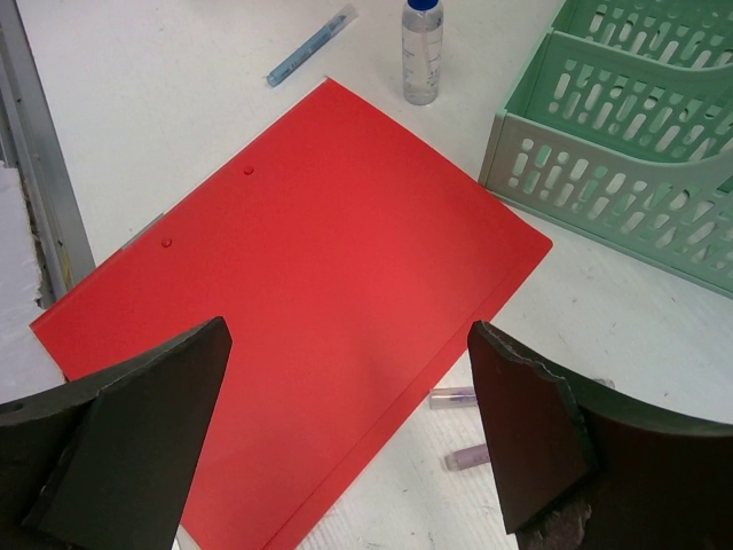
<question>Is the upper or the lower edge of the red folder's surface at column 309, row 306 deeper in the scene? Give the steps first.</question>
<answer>Normal (right, down, forward): [-0.04, -0.36, -0.93]
Result: Upper</answer>
